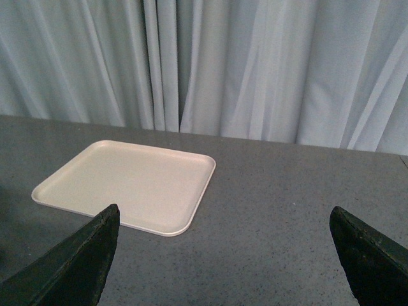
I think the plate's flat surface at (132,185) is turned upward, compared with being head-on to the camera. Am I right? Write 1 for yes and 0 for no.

1

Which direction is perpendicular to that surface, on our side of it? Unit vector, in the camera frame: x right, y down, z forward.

[-0.01, -0.85, -0.52]

